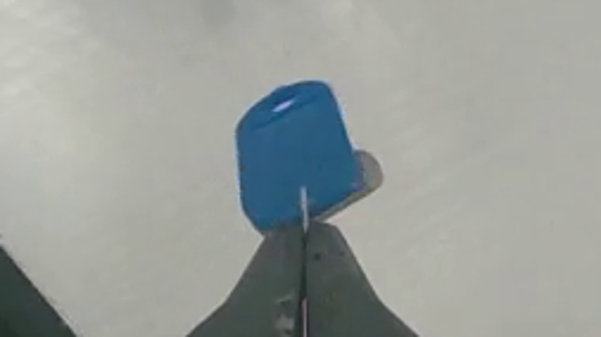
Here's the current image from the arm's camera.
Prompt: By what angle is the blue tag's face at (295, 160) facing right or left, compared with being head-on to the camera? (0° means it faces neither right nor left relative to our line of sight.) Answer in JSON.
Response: {"direction": "left", "degrees": 30}

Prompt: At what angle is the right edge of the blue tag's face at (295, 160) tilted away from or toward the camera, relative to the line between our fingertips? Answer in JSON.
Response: {"direction": "toward", "degrees": 27}

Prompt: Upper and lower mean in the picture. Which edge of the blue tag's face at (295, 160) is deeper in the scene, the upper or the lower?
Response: the upper edge

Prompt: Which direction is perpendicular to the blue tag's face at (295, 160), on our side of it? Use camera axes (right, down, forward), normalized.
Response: [-0.47, -0.36, -0.81]

